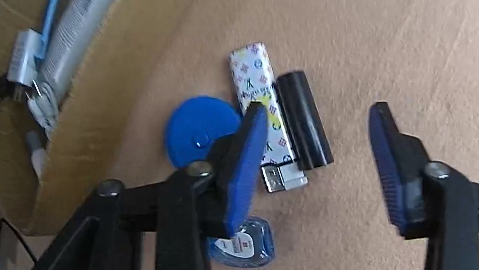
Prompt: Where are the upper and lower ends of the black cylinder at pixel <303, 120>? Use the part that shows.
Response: <288, 72> and <318, 168>

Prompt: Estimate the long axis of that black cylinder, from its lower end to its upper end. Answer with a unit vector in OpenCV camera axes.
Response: [-0.25, -0.96, 0.08]

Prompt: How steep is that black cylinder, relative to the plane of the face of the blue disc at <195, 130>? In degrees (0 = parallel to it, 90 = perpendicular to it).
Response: 4 degrees

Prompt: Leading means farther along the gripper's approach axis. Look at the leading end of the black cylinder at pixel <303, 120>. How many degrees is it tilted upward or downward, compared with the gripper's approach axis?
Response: 55 degrees up

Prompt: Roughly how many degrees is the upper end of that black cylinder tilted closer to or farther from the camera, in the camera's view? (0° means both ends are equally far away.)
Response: 4 degrees farther

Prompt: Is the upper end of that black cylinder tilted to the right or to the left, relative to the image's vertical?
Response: left

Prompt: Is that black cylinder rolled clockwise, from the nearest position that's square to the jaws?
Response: no

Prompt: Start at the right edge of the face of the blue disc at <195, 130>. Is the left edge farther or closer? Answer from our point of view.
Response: farther

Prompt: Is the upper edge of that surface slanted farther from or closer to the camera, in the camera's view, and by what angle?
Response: 5 degrees farther

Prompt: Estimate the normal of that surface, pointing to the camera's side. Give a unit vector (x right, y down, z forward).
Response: [-0.34, -0.05, -0.94]

